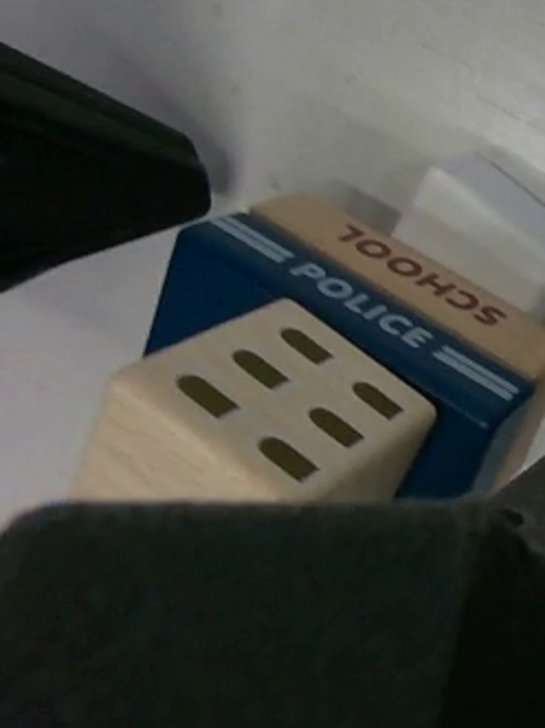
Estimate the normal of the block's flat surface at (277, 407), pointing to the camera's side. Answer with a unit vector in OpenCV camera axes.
(0.32, -0.64, -0.70)

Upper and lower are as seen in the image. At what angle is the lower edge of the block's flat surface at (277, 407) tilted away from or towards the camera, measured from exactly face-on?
Towards by 40°

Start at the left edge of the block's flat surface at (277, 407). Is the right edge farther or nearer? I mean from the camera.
Farther

